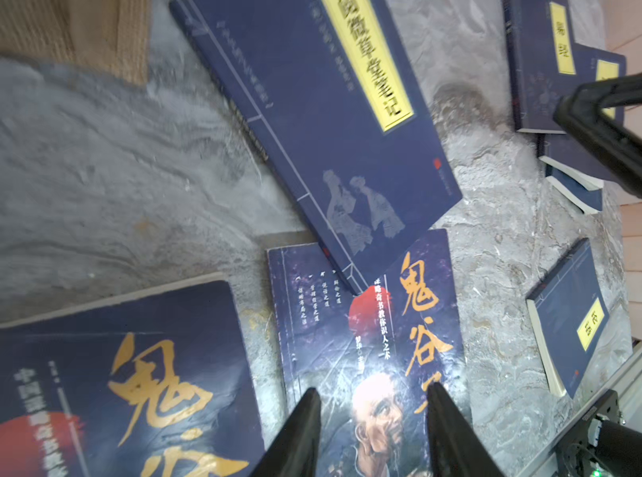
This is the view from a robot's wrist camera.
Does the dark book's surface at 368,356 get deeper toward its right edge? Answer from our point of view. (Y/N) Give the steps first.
Normal (right, down, forward): [0.33, -0.08, -0.94]
Result: Y
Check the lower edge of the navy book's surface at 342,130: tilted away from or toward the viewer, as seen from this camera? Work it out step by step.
Normal (right, down, forward): [0.33, -0.12, -0.94]
Result: Toward.
